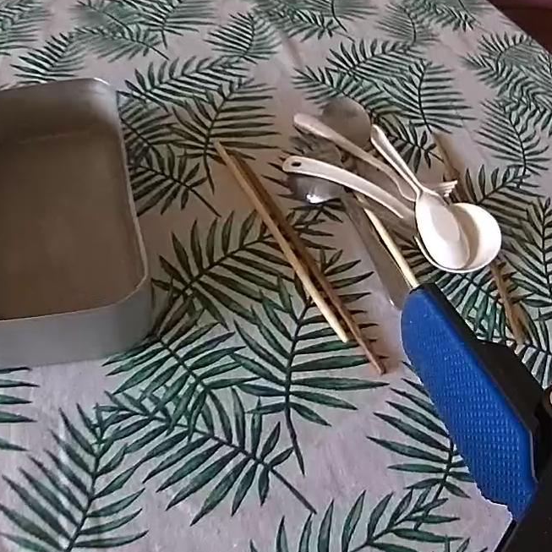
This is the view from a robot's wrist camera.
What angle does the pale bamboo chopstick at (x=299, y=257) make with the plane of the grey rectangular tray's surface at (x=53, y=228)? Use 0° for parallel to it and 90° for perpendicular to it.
1 degree
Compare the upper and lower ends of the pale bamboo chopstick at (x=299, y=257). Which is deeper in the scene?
upper
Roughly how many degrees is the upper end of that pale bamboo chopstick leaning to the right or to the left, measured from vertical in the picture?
left by 33 degrees
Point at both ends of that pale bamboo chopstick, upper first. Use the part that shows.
(x=219, y=137) and (x=377, y=377)
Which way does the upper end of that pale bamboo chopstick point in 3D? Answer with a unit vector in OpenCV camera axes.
(-0.47, -0.76, 0.45)
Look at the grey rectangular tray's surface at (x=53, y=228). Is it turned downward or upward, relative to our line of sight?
up
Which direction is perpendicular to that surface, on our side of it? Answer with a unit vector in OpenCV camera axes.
(0.11, -0.54, -0.83)
